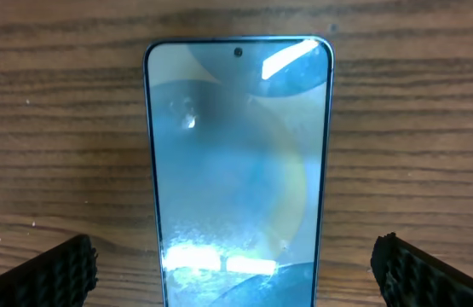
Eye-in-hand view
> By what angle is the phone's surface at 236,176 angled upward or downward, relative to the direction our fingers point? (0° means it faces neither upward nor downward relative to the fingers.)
Upward by 12 deg.
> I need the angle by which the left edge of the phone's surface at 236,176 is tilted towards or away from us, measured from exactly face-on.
Towards us by 3 deg.
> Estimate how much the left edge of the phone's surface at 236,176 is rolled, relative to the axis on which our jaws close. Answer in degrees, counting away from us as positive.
-1
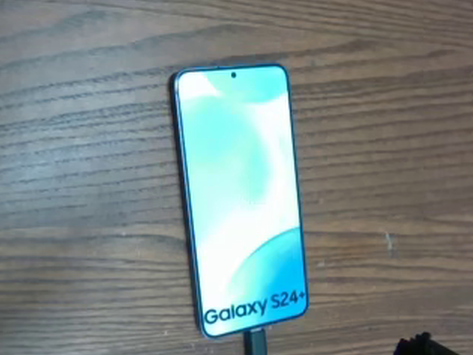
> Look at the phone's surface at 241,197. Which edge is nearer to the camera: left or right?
The left edge.
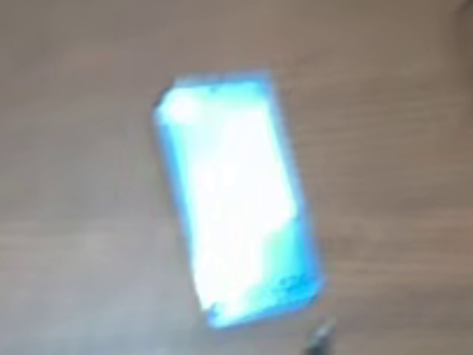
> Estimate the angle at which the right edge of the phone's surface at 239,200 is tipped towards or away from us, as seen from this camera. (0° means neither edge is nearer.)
Away from us by 18 deg.
